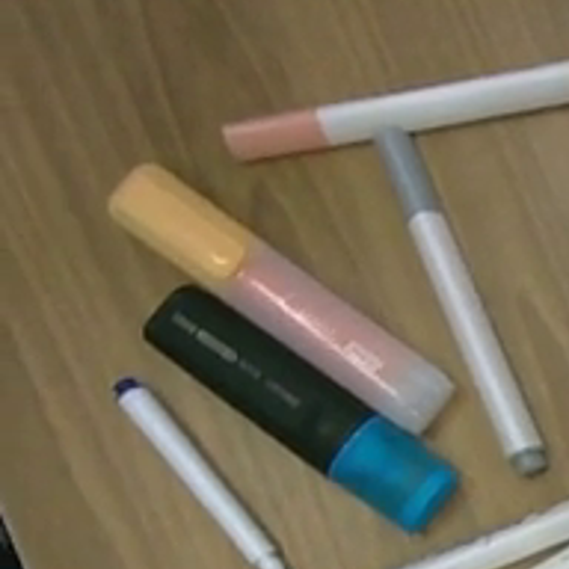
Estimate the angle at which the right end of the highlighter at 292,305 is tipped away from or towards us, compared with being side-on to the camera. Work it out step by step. Ends: right 438,410; left 120,183
Axis, left to right (right, down, forward): (0.75, 0.56, -0.36)
Result: 21° towards
